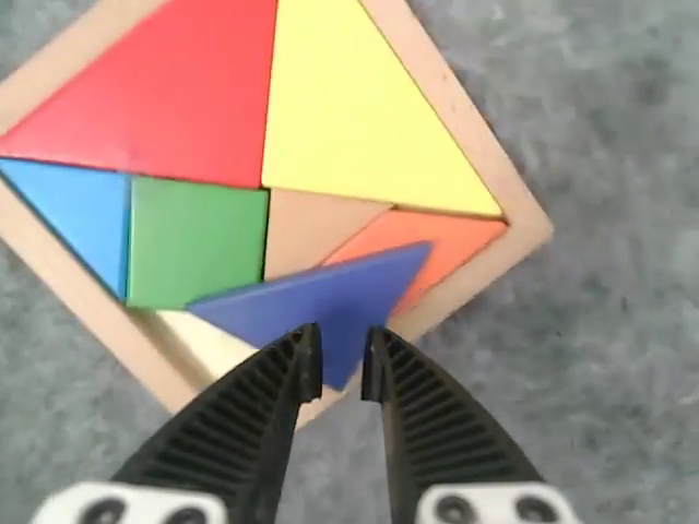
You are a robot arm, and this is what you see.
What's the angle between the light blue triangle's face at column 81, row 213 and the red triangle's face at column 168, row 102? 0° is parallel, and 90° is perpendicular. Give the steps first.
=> Normal (right, down, forward): (0.09, 0.20, -0.97)
Other normal: (0.09, 0.18, -0.98)
Result: 2°
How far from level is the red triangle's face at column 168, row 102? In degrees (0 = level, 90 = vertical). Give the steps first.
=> Normal (right, down, forward): (0.09, 0.18, -0.98)
Up: (0.07, 0.17, -0.98)
Result: 1°
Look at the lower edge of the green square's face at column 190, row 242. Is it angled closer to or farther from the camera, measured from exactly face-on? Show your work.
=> Normal (right, down, forward): (0.09, 0.19, -0.98)
Result: farther from the camera
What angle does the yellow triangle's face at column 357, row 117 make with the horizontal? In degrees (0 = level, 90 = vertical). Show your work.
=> Normal (right, down, forward): (0.08, 0.17, -0.98)
Up: (0.07, 0.17, -0.98)
Result: 0°
